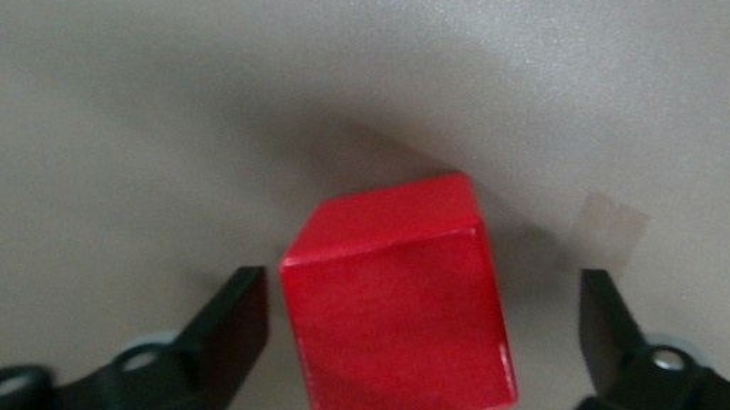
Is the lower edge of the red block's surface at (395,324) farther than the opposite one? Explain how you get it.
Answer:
Normal (right, down, forward): [-0.13, 0.30, -0.94]
Result: Yes
